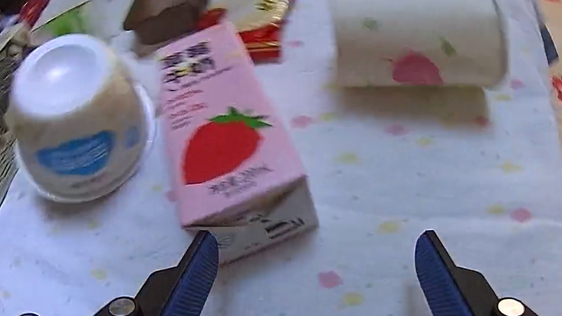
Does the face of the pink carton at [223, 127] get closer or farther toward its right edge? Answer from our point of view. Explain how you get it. Normal (right, down, forward): x=-0.21, y=-0.57, z=-0.80
Result: Closer
